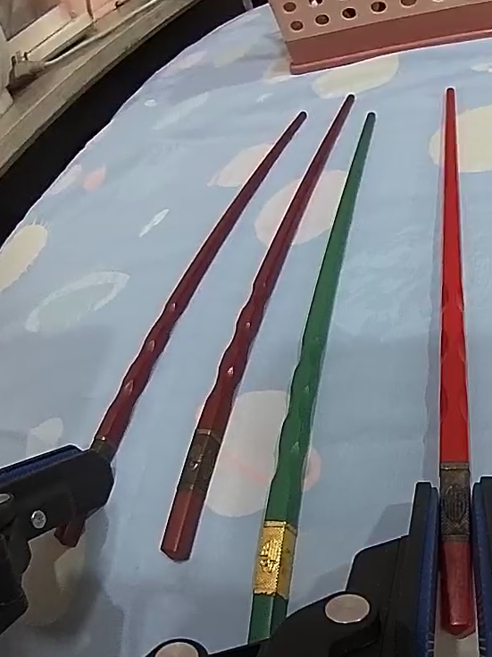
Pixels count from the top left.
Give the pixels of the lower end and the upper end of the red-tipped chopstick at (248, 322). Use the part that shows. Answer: (173, 559) and (352, 94)
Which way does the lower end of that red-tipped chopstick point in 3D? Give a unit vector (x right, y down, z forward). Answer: [-0.31, 0.79, -0.54]
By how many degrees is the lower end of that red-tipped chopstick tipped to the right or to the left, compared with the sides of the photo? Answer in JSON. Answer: {"direction": "left", "degrees": 21}
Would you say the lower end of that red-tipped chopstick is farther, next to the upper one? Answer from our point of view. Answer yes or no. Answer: no
